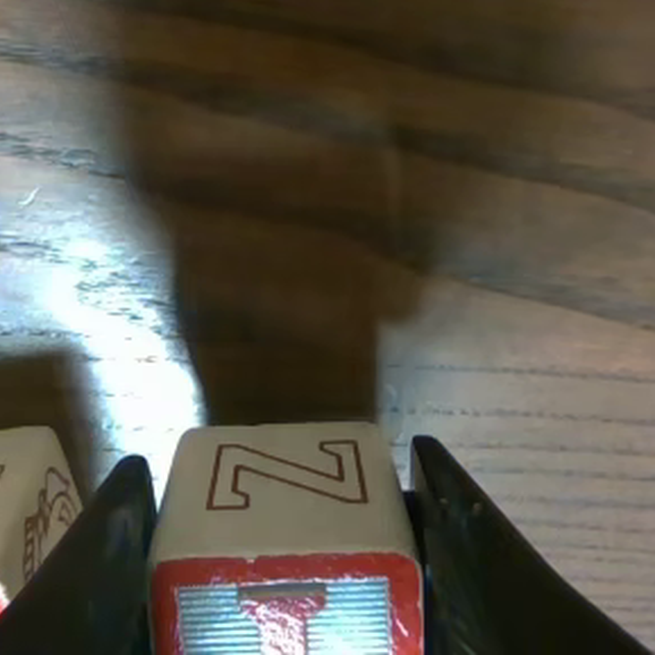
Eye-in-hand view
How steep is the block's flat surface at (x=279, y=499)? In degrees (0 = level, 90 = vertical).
87 degrees.
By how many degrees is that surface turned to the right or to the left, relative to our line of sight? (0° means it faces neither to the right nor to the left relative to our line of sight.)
To the left by 2 degrees.
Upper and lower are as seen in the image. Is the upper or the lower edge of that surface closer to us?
The lower edge.
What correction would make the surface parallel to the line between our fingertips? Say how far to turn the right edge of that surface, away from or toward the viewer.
Turn it away from the viewer by 2 degrees.
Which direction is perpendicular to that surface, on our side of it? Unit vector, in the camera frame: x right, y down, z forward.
x=0.00, y=-0.90, z=-0.45
